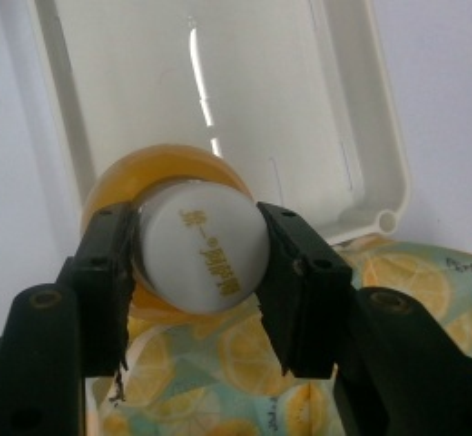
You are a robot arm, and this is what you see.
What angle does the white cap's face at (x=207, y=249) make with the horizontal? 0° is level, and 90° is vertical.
6 degrees.

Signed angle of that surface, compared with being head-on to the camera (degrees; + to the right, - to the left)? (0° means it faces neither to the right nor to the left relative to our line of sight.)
13

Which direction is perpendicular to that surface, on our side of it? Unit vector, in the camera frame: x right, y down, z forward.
x=0.29, y=-0.05, z=-0.96

